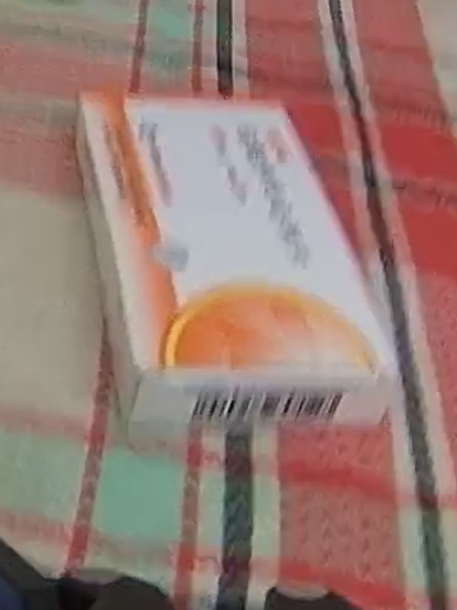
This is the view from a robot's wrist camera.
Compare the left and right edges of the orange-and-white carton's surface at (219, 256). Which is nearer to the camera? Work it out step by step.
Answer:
Normal (right, down, forward): (0.22, -0.72, -0.66)
Result: the left edge
